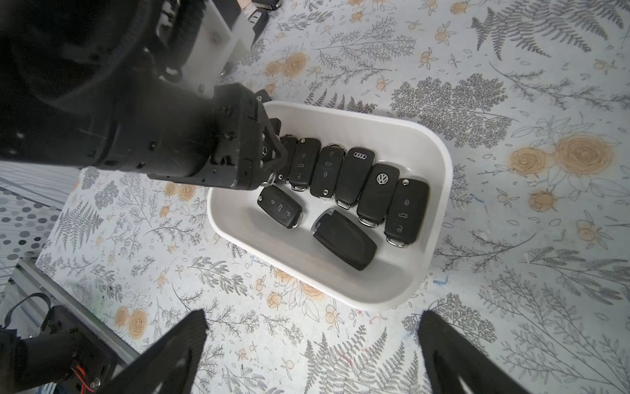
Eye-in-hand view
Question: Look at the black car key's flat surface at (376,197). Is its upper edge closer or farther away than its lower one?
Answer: farther away

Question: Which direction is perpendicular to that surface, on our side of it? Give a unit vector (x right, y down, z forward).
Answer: x=-0.32, y=-0.25, z=-0.91

